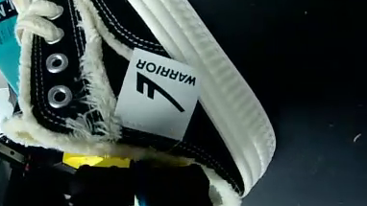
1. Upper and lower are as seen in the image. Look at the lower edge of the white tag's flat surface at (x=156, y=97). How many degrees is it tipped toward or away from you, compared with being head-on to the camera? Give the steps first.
Normal (right, down, forward): x=0.18, y=0.00, z=-0.98
Result: toward by 2°
